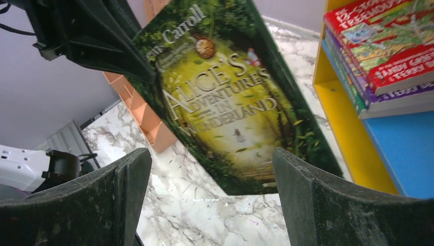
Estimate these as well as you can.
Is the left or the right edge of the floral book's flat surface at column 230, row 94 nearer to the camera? right
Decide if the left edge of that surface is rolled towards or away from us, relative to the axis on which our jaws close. away
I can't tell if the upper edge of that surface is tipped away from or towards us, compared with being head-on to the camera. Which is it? towards
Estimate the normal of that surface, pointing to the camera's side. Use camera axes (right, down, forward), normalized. (-0.39, 0.62, -0.68)
